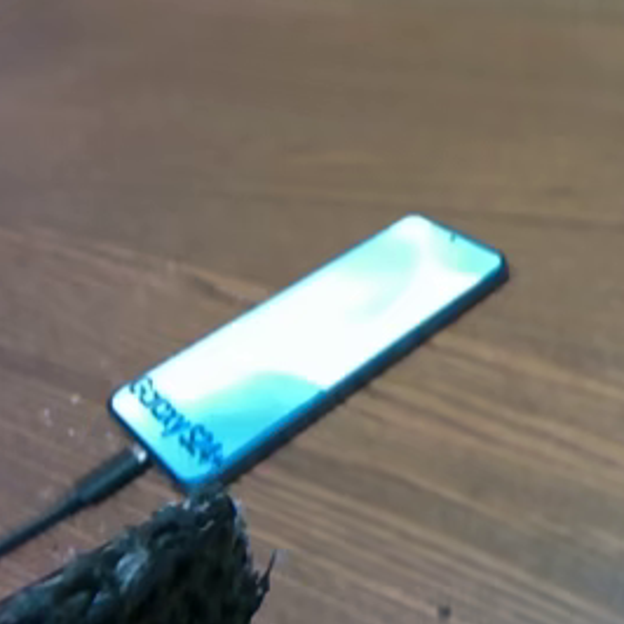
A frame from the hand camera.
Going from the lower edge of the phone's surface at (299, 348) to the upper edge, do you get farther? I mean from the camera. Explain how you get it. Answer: Normal (right, down, forward): [-0.31, -0.76, -0.57]
Result: Yes
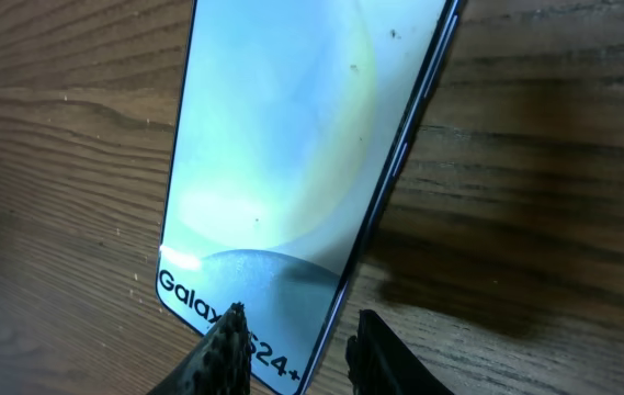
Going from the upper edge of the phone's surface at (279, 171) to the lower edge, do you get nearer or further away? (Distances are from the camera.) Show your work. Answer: Normal (right, down, forward): [-0.47, 0.21, -0.86]
Result: Further away
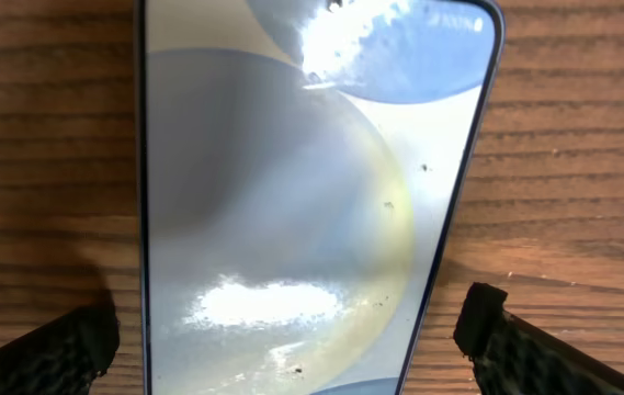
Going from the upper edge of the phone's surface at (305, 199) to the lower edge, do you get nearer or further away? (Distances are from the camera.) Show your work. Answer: Normal (right, down, forward): [0.19, 0.36, -0.91]
Result: Further away
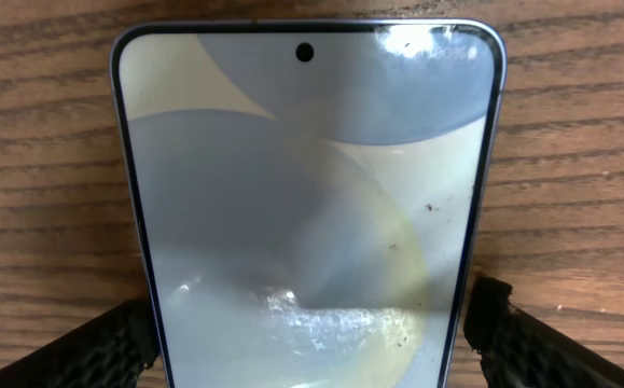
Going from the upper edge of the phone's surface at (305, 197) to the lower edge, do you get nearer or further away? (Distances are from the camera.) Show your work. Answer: Normal (right, down, forward): [0.01, 0.35, -0.94]
Result: Further away
